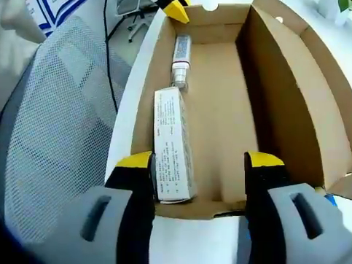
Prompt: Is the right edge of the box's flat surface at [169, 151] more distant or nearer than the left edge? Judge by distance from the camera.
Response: Nearer

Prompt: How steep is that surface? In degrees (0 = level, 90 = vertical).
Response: 3°

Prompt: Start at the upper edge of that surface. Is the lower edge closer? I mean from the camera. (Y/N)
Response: Y

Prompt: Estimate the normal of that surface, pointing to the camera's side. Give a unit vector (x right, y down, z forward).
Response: (-0.17, -0.35, -0.92)

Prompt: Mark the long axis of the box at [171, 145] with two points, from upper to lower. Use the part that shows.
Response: [168, 87] and [177, 202]

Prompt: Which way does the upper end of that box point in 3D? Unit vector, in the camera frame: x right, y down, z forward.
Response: (-0.07, -0.93, 0.35)

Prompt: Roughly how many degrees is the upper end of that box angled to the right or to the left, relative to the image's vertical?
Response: 4° left

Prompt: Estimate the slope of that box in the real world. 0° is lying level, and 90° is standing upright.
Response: 1°

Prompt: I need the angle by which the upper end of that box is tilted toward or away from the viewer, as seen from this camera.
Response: 18° away

